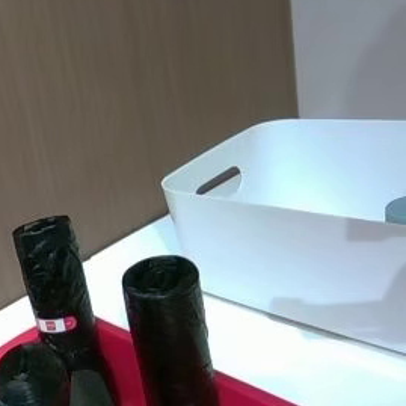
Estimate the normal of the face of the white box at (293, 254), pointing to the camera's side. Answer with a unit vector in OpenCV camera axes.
(-0.57, 0.49, -0.66)

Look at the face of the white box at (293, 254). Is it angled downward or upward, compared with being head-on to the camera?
down

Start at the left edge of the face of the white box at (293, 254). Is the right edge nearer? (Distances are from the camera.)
yes

